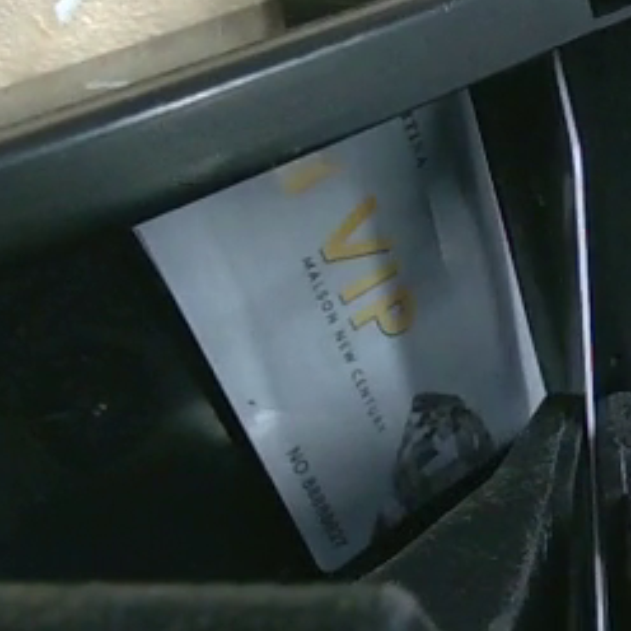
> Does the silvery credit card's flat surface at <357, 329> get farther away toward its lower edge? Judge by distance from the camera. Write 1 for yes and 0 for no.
1
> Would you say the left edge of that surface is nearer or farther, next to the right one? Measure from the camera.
Nearer
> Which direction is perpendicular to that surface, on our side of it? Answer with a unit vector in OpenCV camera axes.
(0.43, 0.28, -0.86)
